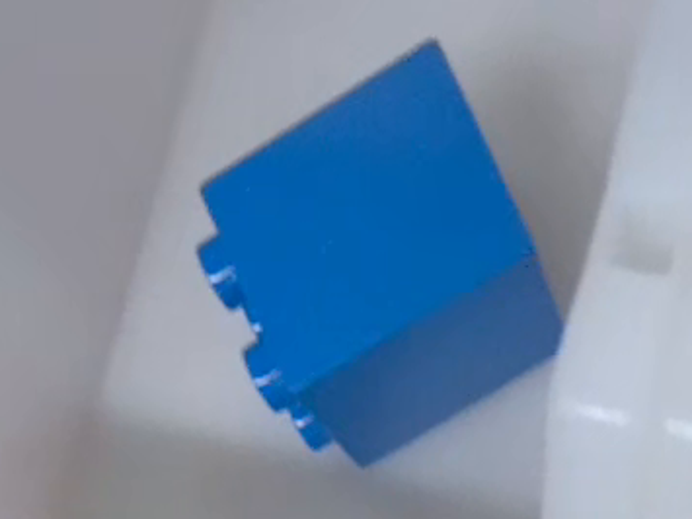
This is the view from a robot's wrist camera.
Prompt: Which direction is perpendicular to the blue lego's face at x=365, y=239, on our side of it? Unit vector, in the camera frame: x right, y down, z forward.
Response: [-0.30, -0.44, -0.85]

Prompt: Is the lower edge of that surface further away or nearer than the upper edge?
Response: nearer

